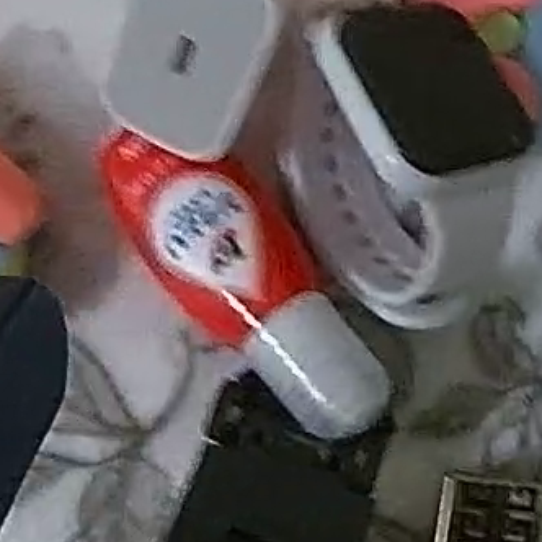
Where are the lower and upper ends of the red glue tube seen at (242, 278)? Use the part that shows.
(372, 425) and (119, 126)
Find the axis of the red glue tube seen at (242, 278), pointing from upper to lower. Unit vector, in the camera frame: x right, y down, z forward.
[0.62, 0.73, -0.29]
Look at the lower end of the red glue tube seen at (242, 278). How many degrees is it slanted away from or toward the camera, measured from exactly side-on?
toward by 18 degrees
